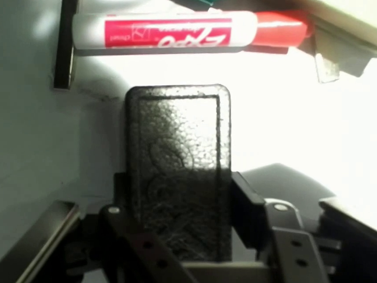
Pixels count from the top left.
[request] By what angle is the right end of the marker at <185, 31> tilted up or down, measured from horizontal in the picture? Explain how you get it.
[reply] Ends: right <313, 29>; left <72, 32>
Result: up by 1°
